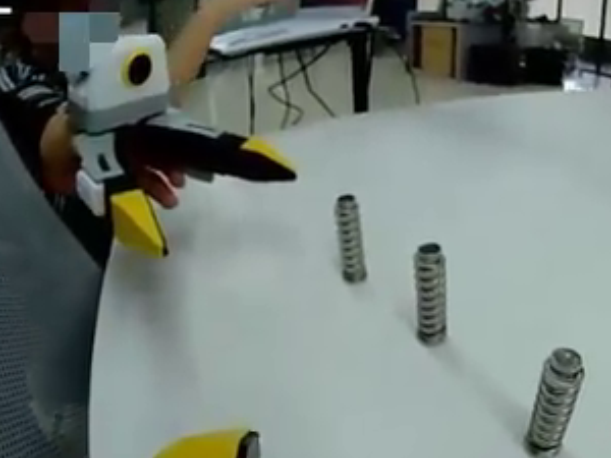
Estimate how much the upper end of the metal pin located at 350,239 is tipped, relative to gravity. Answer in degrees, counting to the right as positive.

1

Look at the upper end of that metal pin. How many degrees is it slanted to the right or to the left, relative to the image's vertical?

Left by 6°

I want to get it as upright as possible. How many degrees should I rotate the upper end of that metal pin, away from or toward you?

Turn it toward me by 4°

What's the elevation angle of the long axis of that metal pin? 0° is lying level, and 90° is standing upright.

86°

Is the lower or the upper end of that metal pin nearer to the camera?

Upper

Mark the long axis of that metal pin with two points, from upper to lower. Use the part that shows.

346,195 and 355,282

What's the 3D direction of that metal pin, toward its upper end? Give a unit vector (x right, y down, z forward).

(-0.14, -0.91, -0.39)

